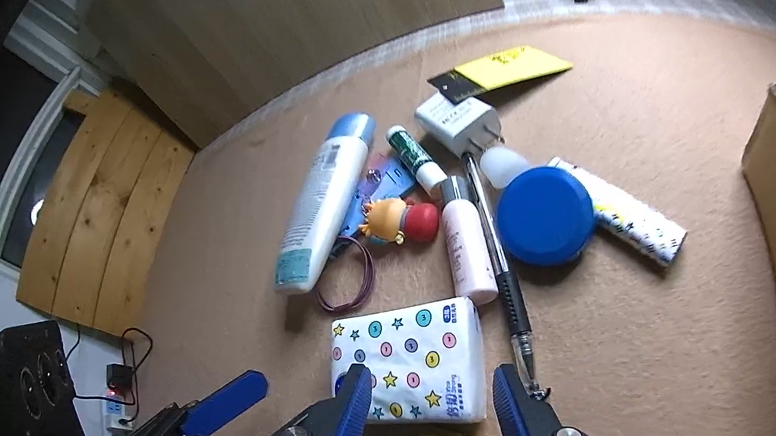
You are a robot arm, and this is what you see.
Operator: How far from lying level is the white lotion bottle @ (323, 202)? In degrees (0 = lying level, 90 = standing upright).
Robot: 5°
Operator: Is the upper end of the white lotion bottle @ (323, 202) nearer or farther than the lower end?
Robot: farther
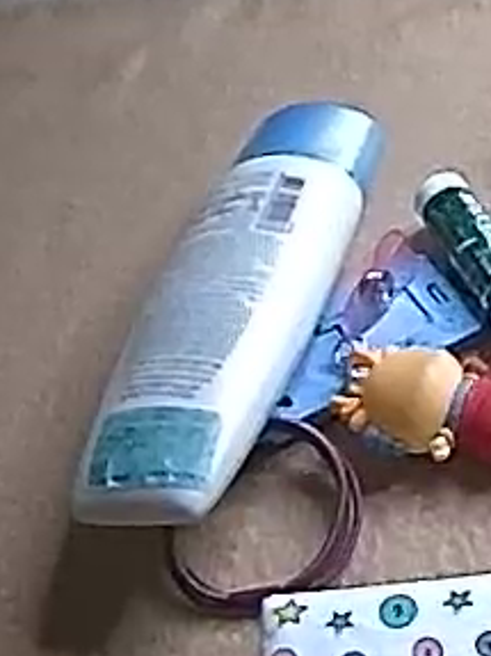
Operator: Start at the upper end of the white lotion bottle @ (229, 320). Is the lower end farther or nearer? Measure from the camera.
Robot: nearer
